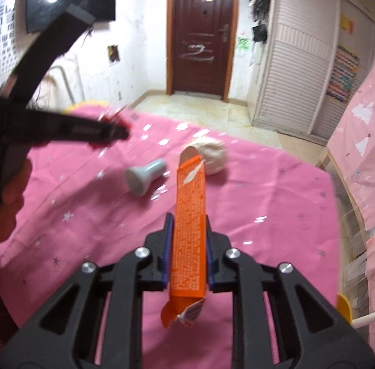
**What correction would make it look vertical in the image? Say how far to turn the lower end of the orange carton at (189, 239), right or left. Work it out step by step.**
Ends: lower (185, 329); upper (191, 146)
Result: turn it 2° right

